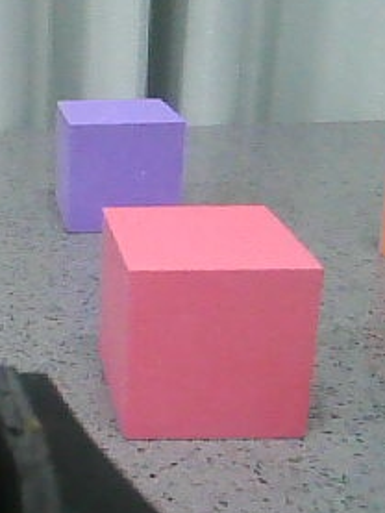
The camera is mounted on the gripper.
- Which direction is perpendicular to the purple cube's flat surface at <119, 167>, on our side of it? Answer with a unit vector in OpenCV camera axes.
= (0.28, 0.38, -0.88)
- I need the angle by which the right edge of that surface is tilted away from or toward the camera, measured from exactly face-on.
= 13 degrees away.
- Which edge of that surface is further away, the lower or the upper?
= Lower.
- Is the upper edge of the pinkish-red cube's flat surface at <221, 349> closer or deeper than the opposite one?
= Closer.
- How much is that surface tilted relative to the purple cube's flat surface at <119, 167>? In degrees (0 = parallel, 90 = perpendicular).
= 5 degrees.
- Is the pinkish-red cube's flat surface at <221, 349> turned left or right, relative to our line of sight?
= Right.
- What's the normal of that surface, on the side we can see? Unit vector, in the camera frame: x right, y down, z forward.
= (0.20, 0.37, -0.90)
